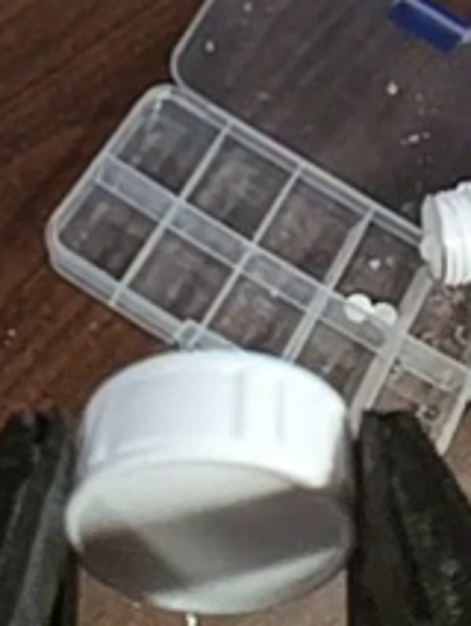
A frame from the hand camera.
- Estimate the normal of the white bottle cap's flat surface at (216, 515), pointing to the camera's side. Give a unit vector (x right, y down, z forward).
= x=-0.02, y=0.65, z=-0.76
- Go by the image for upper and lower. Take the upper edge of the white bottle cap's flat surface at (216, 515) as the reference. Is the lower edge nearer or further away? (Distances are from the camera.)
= Further away
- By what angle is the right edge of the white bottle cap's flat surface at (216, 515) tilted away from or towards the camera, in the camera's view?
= Towards by 3°
